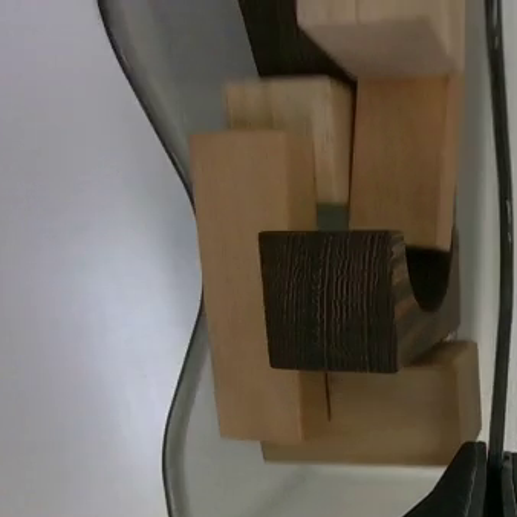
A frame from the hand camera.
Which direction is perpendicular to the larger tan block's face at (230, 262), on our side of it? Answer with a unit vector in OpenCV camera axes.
x=-0.48, y=0.08, z=-0.87

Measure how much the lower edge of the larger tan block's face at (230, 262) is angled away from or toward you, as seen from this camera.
6 deg away

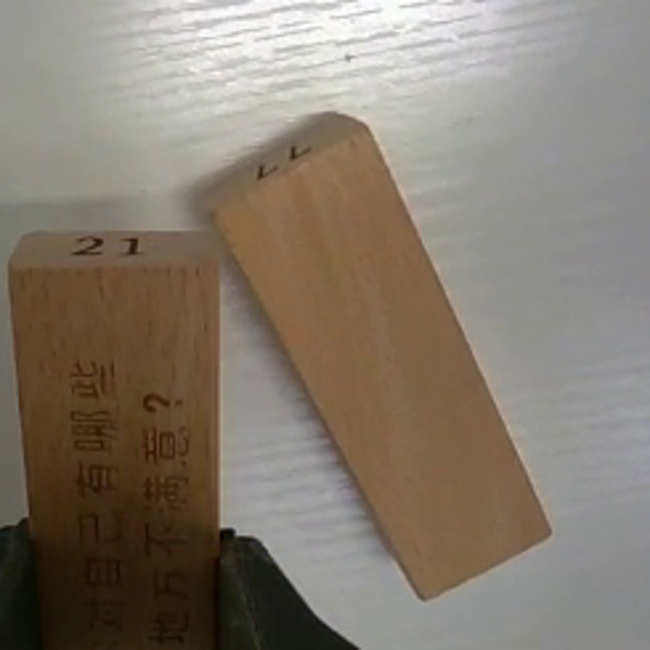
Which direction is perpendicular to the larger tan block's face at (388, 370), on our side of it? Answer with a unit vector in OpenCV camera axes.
x=0.25, y=0.30, z=-0.92

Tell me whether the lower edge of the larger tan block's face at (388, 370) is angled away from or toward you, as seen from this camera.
Away

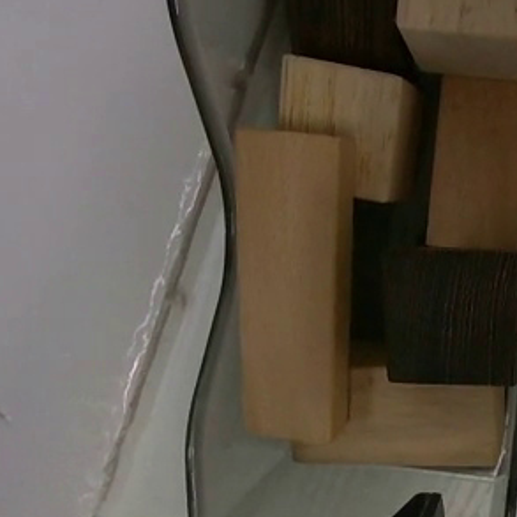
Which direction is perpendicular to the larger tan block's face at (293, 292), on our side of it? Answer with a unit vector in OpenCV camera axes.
x=-0.37, y=0.10, z=-0.92

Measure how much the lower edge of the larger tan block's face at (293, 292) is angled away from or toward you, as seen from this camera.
9 deg away

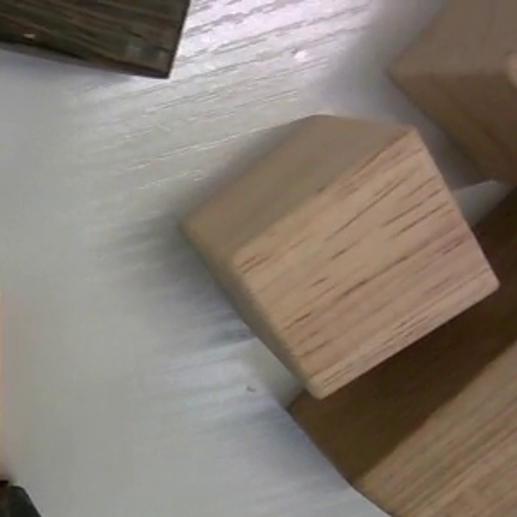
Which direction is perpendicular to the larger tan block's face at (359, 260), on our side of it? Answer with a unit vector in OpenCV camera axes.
x=0.31, y=0.23, z=-0.92

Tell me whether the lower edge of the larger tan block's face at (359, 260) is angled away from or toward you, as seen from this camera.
Away

